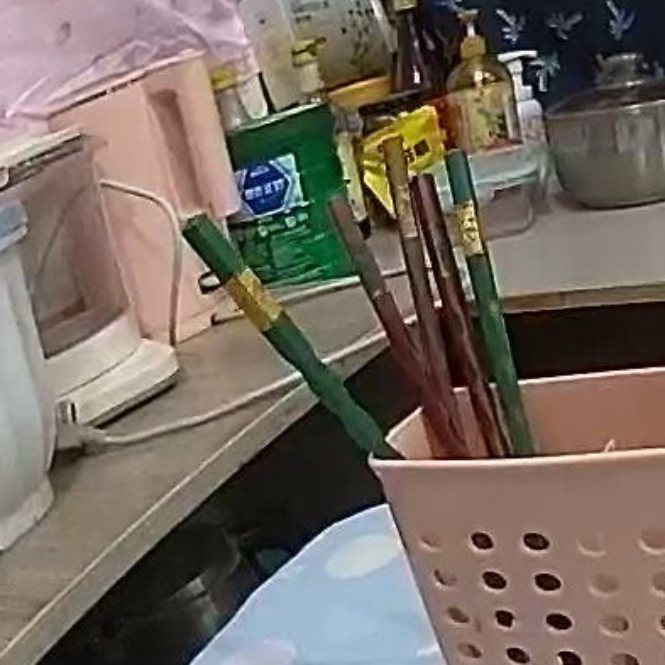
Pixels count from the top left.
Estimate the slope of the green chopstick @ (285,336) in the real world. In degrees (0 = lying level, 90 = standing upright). 69 degrees
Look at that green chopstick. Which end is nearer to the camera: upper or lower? The upper end
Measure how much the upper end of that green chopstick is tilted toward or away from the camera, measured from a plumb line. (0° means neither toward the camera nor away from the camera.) Toward the camera by 3 degrees
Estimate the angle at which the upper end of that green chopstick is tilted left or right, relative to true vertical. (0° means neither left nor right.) Left by 21 degrees
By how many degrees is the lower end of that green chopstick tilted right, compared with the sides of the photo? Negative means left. 39
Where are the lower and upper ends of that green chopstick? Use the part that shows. (384,456) and (190,216)
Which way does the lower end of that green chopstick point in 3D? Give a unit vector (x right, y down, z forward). x=0.61, y=0.74, z=0.29
